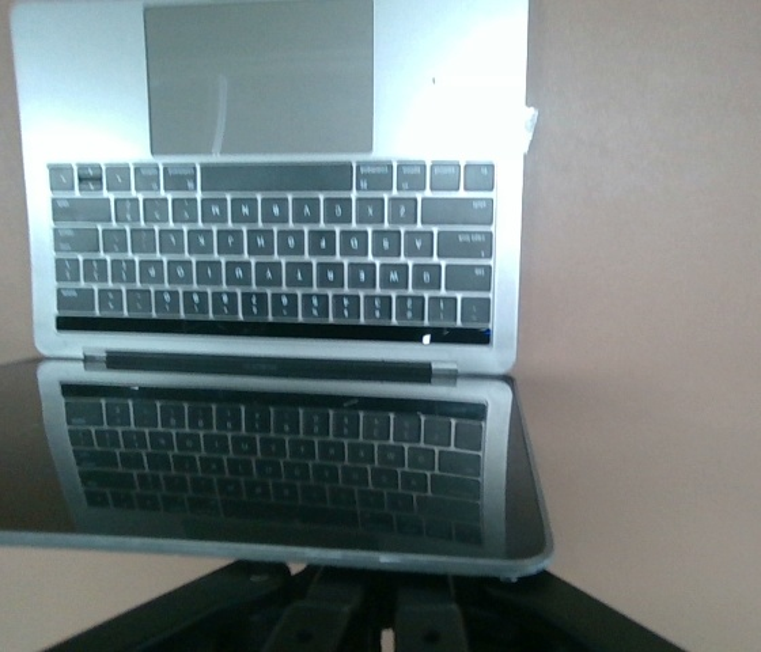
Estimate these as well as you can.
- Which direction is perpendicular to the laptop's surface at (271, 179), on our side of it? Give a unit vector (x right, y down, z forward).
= (-0.22, 0.12, -0.97)
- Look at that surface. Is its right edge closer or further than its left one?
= closer
